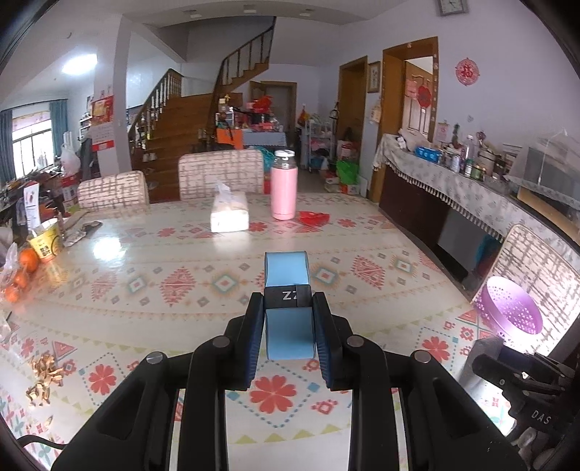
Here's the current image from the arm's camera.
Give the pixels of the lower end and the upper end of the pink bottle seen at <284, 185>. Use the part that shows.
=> <283, 220> and <285, 150>
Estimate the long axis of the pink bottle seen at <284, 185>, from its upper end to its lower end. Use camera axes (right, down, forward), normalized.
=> (-0.03, 0.89, 0.46)
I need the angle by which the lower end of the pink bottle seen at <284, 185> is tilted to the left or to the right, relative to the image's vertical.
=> 1° left
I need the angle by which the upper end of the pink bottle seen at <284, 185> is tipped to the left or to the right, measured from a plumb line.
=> 0°
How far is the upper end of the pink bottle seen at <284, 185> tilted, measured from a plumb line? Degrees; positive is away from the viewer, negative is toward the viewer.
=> 3
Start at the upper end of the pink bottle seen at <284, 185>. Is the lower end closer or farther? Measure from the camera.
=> farther
